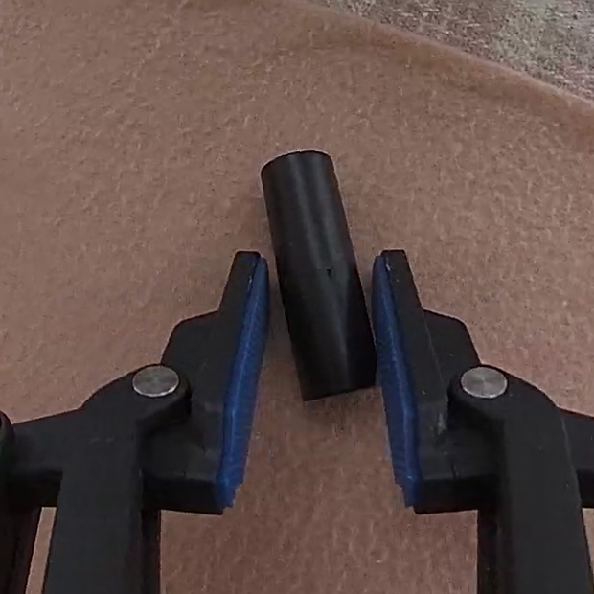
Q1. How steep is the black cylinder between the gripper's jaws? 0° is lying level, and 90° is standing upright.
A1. 4°

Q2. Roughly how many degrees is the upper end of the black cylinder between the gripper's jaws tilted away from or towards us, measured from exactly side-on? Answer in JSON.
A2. {"direction": "away", "degrees": 10}

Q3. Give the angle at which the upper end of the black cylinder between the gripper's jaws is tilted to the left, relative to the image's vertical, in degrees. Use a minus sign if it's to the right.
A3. 10

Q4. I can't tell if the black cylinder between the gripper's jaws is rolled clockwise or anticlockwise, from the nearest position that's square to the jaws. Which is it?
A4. anticlockwise

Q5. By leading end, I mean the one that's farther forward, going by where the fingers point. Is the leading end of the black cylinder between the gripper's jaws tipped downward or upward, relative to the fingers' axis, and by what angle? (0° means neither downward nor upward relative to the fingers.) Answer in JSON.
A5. {"direction": "up", "degrees": 51}

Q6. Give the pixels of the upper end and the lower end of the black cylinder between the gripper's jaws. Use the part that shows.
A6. [298, 151] and [339, 395]

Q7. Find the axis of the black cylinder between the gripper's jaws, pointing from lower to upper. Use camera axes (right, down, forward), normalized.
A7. [-0.15, -0.98, 0.13]

